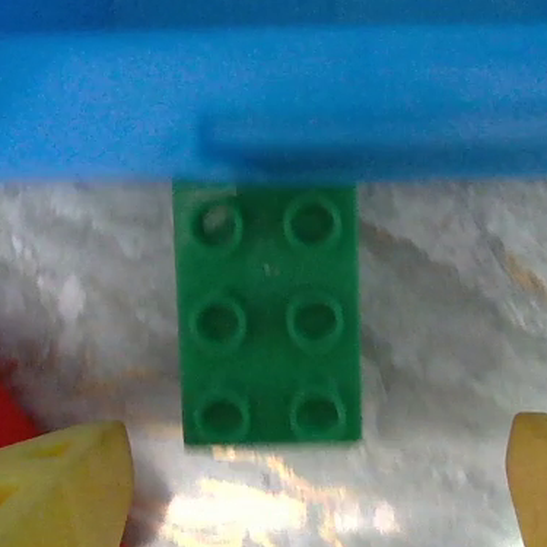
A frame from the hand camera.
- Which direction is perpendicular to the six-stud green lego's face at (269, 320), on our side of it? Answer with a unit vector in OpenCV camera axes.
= x=-0.07, y=0.15, z=-0.99
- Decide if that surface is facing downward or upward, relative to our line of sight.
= downward
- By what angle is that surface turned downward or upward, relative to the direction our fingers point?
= 21 degrees upward
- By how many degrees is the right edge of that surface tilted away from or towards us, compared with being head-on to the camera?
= 5 degrees towards us
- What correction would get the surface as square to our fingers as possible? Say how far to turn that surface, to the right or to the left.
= 0 degrees
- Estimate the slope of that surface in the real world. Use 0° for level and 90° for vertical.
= 0 degrees
